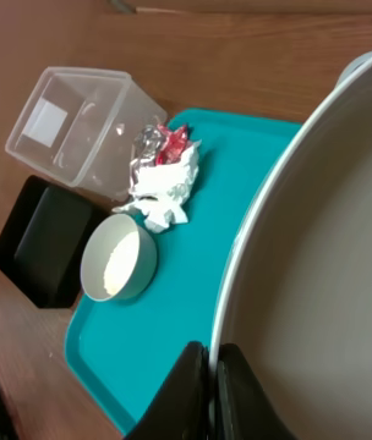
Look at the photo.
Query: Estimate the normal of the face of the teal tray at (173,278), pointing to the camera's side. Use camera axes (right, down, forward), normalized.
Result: (-0.64, -0.32, -0.69)
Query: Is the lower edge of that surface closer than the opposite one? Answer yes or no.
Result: yes
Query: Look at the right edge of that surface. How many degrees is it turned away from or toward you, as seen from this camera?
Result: 43 degrees toward
